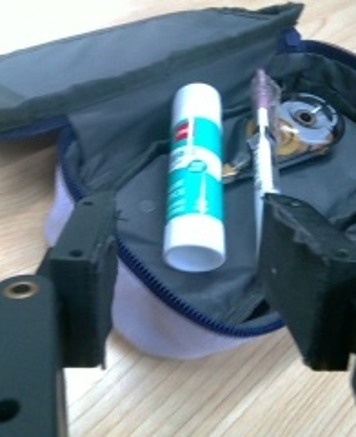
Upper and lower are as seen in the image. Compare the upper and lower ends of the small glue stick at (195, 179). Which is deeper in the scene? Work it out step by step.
Ends: lower (196, 270); upper (193, 84)
Axis, upper to lower (right, down, forward): x=-0.01, y=0.83, z=-0.55
Result: The upper end
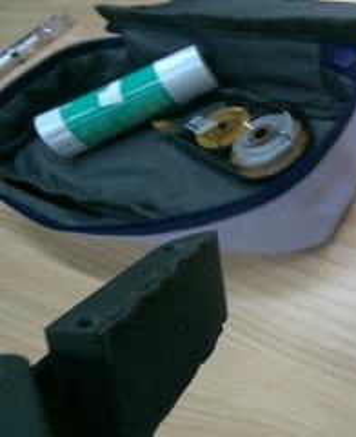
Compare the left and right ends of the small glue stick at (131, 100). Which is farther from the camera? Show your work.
Ends: right (207, 65); left (43, 139)
Axis, left to right (right, down, forward): x=0.83, y=-0.45, z=-0.34
Result: The left end
